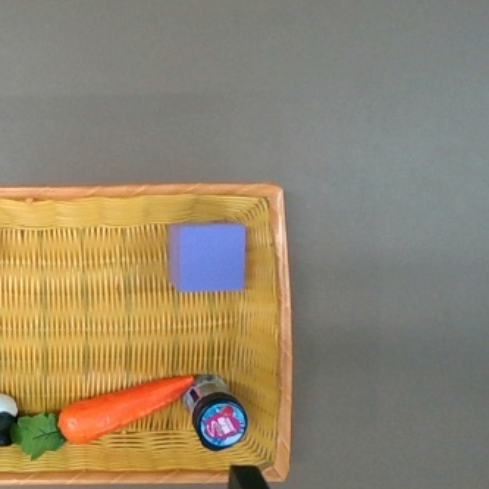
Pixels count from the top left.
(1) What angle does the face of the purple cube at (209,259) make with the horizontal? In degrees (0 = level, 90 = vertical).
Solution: 2 degrees.
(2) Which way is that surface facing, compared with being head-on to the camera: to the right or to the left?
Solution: To the right.
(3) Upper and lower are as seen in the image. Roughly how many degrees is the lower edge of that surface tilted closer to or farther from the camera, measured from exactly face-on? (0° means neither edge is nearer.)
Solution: Farther from the camera by 5 degrees.
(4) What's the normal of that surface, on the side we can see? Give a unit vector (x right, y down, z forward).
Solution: (0.29, 0.07, -0.96)
